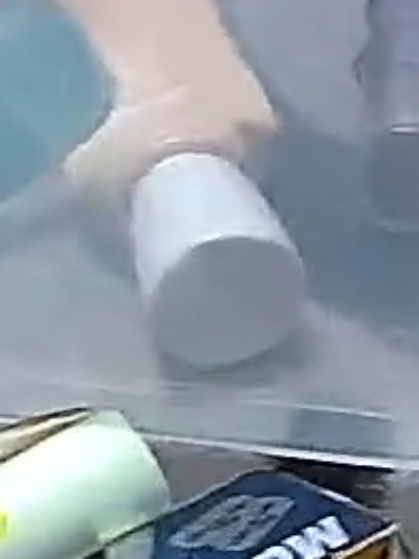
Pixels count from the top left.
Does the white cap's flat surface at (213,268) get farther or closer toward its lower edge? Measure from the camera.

Farther

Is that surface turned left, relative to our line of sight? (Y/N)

Y

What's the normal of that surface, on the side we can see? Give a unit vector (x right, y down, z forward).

x=-0.24, y=0.65, z=-0.72

